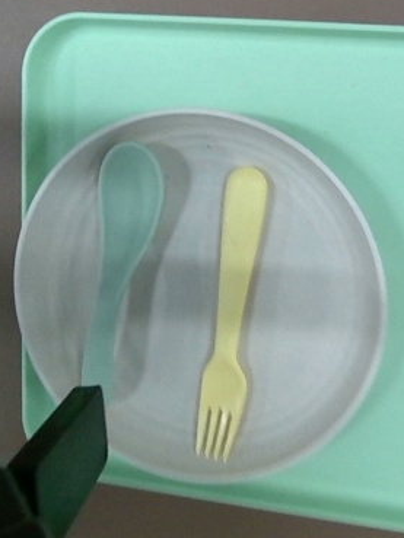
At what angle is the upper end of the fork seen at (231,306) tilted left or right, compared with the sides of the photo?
8 degrees right

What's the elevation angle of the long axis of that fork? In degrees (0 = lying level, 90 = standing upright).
1 degree

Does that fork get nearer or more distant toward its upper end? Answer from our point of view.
nearer

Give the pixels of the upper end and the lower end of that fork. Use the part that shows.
(250,166) and (211,460)

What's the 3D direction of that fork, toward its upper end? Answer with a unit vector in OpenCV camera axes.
[0.11, -0.95, -0.29]

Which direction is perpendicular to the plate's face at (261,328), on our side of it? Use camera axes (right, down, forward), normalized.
[-0.28, 0.25, -0.93]

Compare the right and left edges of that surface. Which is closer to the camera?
right

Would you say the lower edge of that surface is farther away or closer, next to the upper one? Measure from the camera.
farther away

